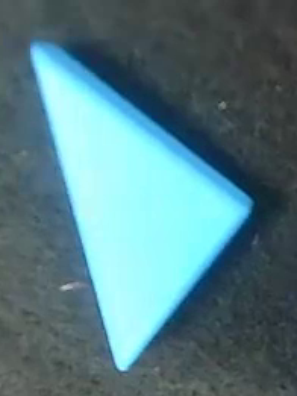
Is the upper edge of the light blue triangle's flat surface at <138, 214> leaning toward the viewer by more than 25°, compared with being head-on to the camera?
No.
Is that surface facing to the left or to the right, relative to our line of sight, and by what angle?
15° to the left.
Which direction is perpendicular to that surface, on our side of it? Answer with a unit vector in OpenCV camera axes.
x=-0.24, y=0.21, z=-0.95
